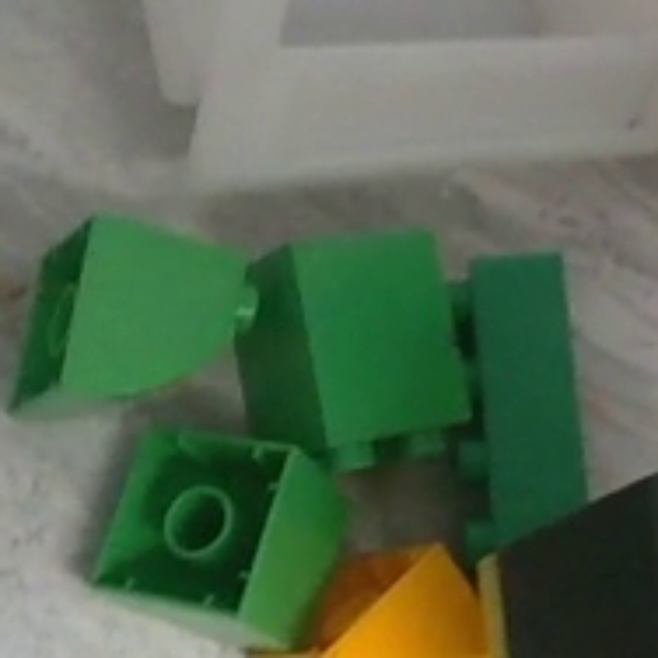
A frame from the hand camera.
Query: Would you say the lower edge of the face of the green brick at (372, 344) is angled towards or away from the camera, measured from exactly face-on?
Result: towards
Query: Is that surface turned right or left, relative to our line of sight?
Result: right
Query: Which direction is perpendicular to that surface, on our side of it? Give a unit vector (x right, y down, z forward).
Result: x=0.46, y=-0.18, z=-0.87
